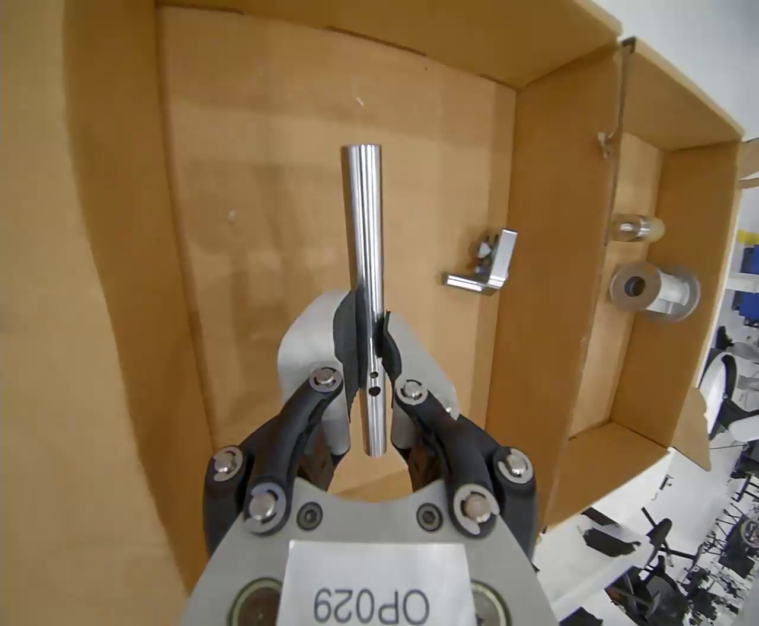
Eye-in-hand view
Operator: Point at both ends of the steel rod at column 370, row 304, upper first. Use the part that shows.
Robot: column 361, row 144 and column 379, row 457
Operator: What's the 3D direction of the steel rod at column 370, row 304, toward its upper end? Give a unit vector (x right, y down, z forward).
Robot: [-0.04, -0.92, -0.39]
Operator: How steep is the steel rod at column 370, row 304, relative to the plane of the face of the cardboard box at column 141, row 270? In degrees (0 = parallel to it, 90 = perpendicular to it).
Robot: 5°.
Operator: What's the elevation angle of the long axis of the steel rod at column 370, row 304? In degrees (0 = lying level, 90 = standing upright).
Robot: 7°.
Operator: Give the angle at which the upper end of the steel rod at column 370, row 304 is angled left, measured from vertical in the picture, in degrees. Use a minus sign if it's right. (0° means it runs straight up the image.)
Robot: 3
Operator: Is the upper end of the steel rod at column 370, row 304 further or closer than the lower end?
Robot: Closer.
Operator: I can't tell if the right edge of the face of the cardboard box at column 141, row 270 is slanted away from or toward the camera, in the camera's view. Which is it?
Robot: Away.
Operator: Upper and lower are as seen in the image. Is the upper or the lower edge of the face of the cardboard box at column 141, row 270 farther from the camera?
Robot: Upper.
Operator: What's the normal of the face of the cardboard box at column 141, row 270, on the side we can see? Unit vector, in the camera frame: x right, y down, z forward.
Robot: [0.96, -0.07, 0.28]
